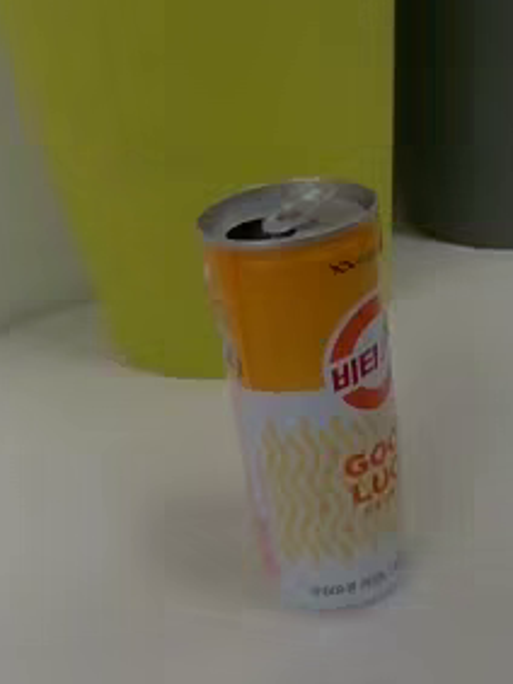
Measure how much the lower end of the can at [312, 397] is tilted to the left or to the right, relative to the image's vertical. Right by 9°
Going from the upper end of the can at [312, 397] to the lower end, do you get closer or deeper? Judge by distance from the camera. Deeper
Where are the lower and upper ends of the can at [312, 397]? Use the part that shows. [344, 607] and [280, 182]
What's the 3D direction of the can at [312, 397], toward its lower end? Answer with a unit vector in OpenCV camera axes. [0.16, 0.89, 0.42]
